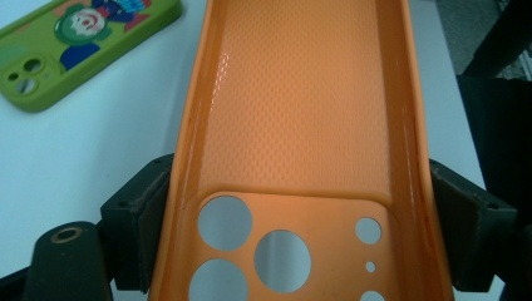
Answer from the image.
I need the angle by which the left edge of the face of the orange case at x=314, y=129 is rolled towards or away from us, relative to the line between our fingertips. 2 degrees away
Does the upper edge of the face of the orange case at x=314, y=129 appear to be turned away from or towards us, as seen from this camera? Away
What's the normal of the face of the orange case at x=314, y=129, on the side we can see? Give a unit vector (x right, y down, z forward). x=-0.03, y=-0.35, z=-0.94
